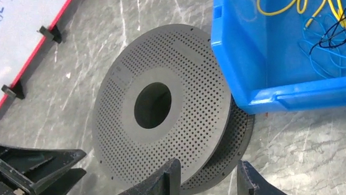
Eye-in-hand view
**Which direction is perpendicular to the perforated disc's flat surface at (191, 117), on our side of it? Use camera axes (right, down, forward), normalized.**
(-0.60, -0.31, -0.74)

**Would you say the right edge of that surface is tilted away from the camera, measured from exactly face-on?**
nope

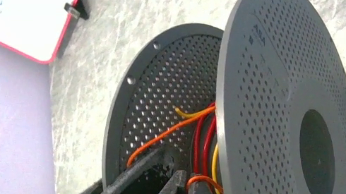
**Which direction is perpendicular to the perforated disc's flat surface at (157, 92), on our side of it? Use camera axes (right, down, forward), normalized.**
(0.51, -0.22, -0.83)

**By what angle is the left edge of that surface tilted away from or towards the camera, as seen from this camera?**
towards the camera by 29°

